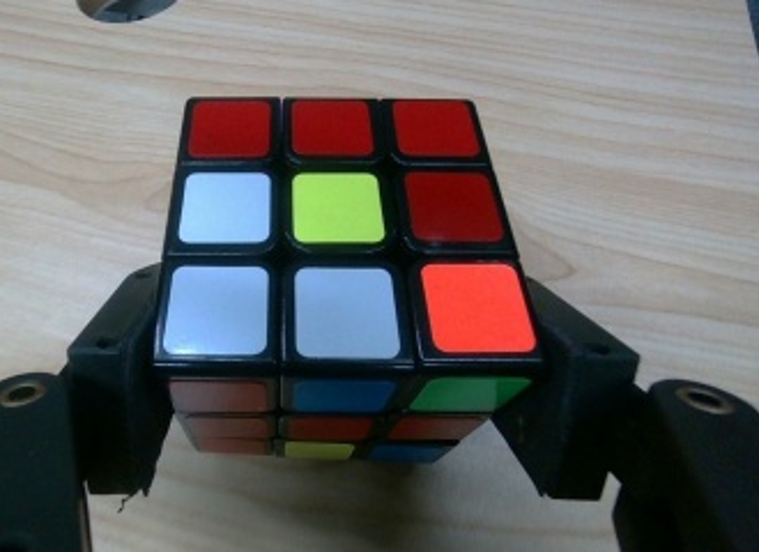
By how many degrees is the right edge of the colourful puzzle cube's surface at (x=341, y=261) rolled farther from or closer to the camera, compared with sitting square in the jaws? 0°
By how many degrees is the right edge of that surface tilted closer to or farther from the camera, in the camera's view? 8° farther from the camera
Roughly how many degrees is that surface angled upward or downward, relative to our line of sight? 30° upward
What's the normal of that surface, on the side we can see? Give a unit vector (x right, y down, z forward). (0.18, -0.47, -0.86)
